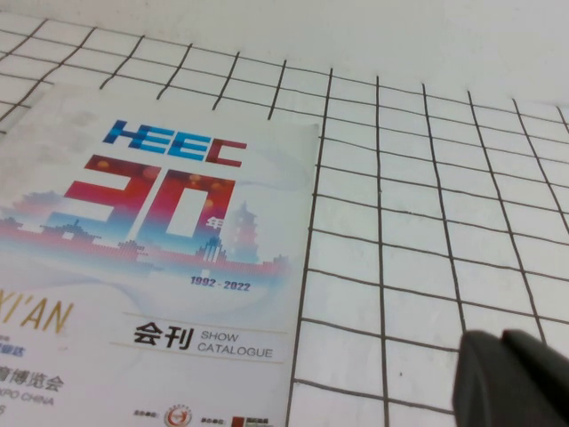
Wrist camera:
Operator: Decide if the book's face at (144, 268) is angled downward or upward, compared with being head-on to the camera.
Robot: up
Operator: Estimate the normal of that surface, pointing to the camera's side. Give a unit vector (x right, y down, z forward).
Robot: x=0.15, y=-0.76, z=-0.63
